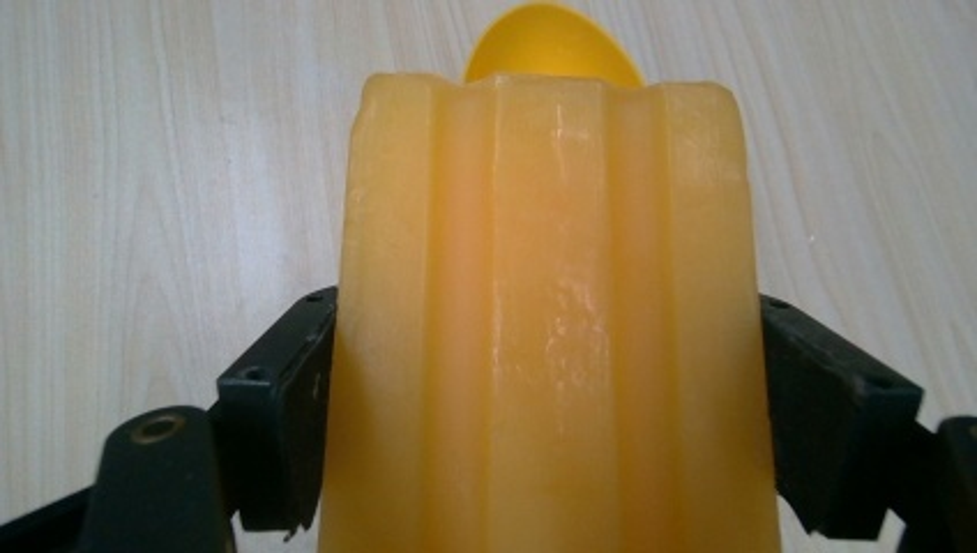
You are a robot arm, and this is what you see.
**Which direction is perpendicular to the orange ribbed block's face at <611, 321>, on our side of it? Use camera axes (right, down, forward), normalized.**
[0.09, -0.17, -0.98]

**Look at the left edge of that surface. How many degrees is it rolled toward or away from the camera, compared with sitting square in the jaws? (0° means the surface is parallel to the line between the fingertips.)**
toward by 4°

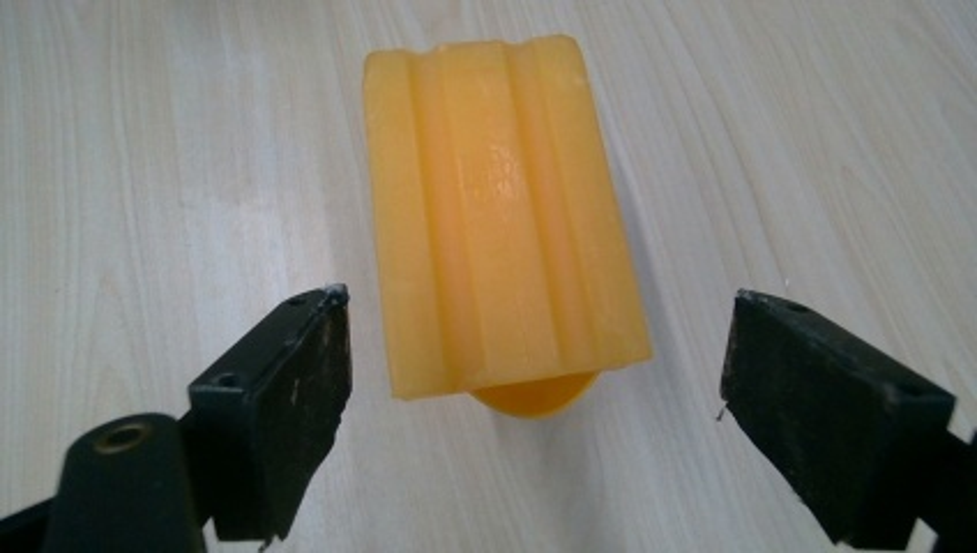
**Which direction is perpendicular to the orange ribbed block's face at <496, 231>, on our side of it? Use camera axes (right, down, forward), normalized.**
[0.03, -0.27, -0.96]

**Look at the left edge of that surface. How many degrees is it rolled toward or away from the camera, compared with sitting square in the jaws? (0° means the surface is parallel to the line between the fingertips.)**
toward by 1°

